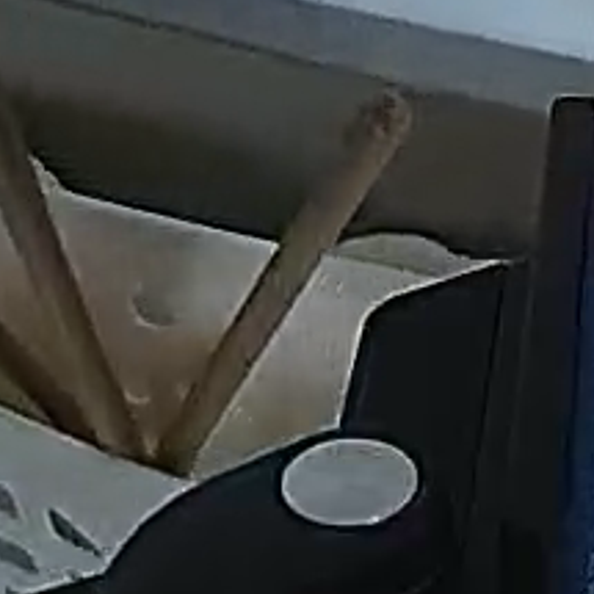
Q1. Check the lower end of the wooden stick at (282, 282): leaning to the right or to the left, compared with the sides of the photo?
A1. to the left

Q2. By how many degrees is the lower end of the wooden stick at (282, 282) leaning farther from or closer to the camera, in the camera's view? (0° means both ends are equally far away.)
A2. farther from the camera by 47°

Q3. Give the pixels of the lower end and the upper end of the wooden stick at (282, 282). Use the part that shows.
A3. (162, 467) and (402, 96)

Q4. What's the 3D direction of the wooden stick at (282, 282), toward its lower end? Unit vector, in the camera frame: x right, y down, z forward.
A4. x=-0.38, y=0.58, z=0.72

